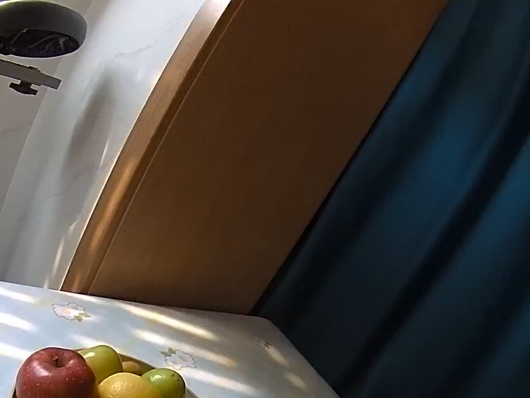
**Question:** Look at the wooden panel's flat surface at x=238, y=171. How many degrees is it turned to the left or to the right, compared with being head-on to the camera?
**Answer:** Right by 34 degrees.

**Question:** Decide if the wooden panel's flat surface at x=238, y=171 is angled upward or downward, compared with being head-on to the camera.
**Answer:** Down.

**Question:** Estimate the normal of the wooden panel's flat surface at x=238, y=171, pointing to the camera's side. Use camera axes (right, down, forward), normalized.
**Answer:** x=0.56, y=0.43, z=-0.71

